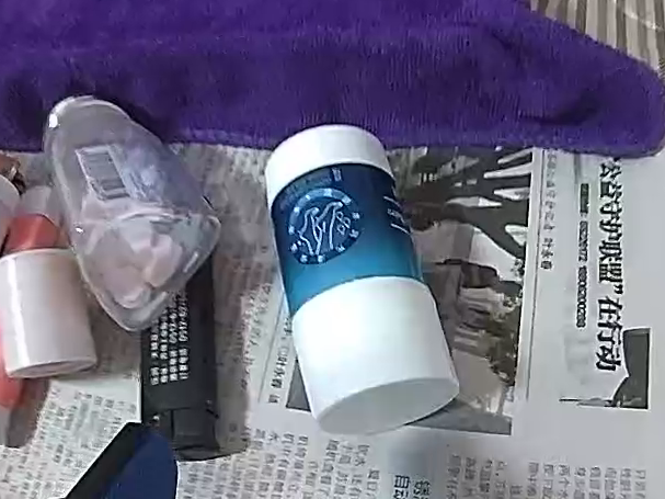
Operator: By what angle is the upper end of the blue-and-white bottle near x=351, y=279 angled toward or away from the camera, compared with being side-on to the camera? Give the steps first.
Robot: Ends: upper x=318, y=126; lower x=389, y=430
Axis, lower to upper (right, down, forward): (-0.18, -0.85, 0.50)
Result: 29 deg away
